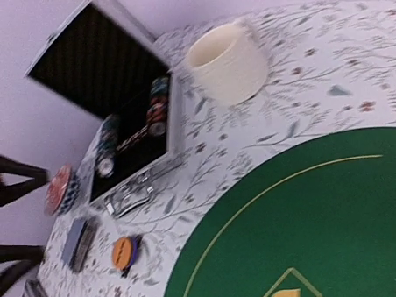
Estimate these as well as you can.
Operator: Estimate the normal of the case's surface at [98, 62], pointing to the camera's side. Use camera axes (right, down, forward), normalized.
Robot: x=0.12, y=0.81, z=-0.57
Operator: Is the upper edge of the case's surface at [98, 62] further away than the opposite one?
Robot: no
